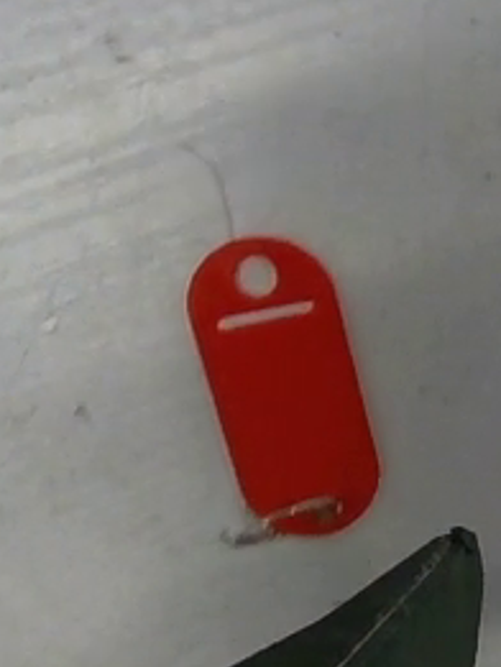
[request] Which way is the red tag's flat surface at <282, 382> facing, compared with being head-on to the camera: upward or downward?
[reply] Down.
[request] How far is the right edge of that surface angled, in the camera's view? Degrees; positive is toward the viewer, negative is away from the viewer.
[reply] 2
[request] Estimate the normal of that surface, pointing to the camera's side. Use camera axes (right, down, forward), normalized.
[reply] [-0.05, 0.15, -0.99]
